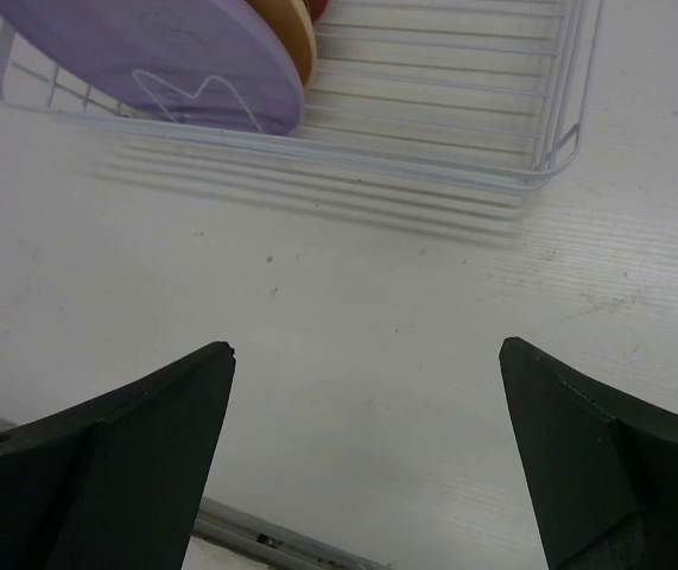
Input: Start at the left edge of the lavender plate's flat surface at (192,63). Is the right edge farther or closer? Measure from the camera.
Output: Closer
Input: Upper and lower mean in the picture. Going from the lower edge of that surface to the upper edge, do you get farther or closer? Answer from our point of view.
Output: Closer
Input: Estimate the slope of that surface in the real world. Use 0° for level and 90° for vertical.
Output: 83 deg
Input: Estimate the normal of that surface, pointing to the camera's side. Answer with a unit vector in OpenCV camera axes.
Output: x=-0.25, y=0.96, z=-0.13
